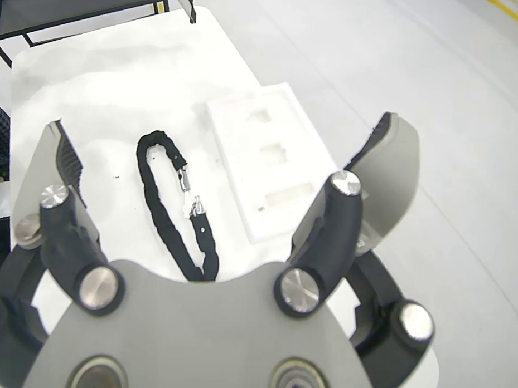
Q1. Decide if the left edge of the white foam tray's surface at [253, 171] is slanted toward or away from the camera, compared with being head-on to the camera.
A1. Toward the camera.

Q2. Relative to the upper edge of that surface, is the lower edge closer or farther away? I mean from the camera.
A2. Closer.

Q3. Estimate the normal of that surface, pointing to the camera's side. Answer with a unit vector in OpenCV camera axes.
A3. [0.18, -0.30, -0.94]

